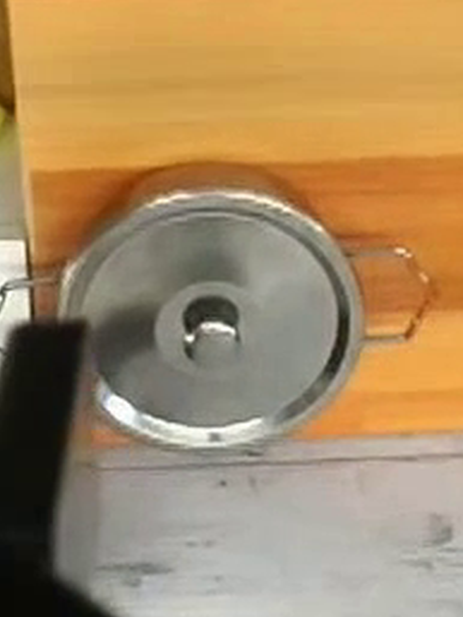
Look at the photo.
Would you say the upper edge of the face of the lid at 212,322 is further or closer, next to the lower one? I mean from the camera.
Closer

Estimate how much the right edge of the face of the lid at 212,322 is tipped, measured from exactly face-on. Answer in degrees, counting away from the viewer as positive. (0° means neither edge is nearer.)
-11

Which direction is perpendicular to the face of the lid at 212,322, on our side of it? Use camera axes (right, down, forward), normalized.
(-0.16, 0.36, -0.92)

